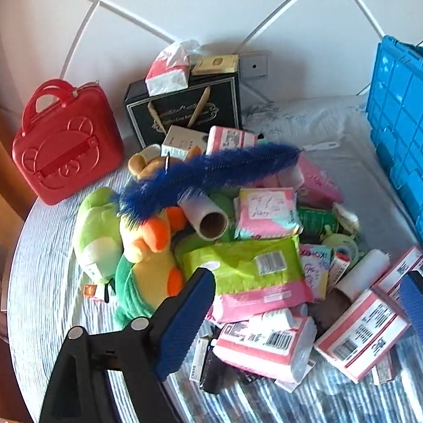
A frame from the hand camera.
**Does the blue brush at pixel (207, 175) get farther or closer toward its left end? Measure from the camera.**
closer

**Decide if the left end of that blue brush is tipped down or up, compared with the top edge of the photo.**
down

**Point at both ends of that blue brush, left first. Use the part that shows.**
(117, 206) and (300, 150)

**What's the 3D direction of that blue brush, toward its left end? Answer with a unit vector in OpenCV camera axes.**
(-0.86, 0.33, -0.39)

